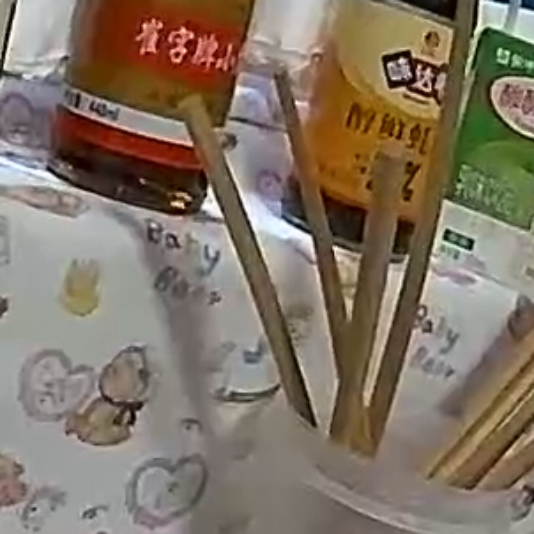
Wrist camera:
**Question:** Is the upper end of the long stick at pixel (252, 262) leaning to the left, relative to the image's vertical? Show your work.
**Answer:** Ends: upper (188, 98); lower (309, 429)
Result: Yes.

